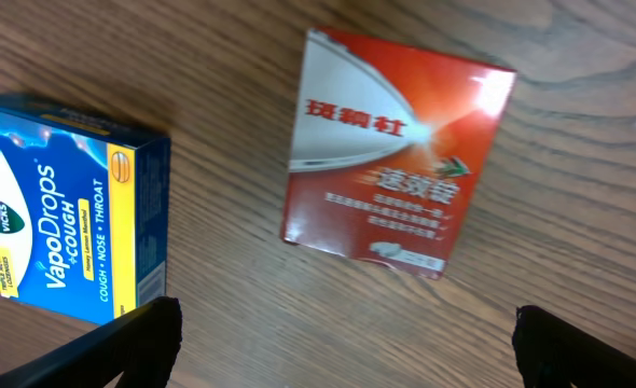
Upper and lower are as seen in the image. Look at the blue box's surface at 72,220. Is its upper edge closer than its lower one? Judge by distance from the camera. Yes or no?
yes
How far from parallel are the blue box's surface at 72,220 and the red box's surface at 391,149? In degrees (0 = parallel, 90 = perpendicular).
3 deg
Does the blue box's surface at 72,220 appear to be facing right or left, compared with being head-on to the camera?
left
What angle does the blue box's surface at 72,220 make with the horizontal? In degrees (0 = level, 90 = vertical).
1 deg
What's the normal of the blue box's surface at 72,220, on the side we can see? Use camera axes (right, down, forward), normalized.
(-0.19, 0.37, -0.91)
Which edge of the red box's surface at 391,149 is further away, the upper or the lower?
lower
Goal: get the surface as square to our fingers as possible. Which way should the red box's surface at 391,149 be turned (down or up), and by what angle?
turn it down by 4 deg
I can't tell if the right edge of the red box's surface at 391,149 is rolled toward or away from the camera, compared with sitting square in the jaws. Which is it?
toward
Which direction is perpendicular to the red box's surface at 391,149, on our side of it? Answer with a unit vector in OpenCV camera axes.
(-0.25, 0.37, -0.89)
